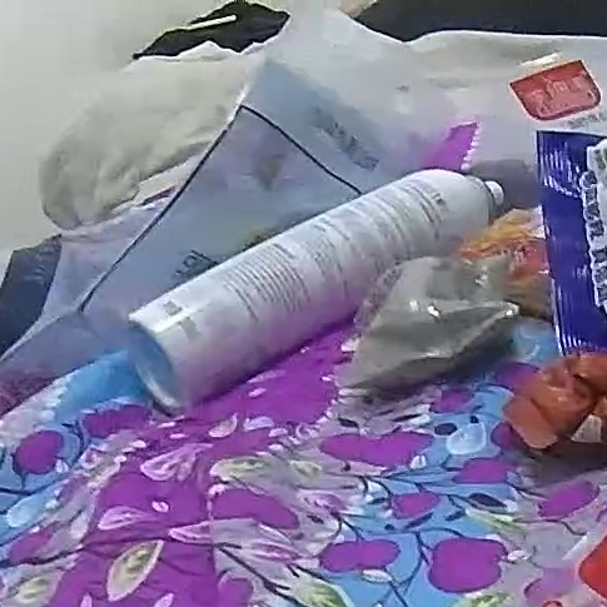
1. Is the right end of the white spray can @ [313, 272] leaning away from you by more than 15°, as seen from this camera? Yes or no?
Yes
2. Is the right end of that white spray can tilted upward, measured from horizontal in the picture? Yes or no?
Yes
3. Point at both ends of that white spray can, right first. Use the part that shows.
[495, 180] and [140, 378]
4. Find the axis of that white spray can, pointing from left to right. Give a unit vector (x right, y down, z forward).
x=0.76, y=-0.46, z=0.46
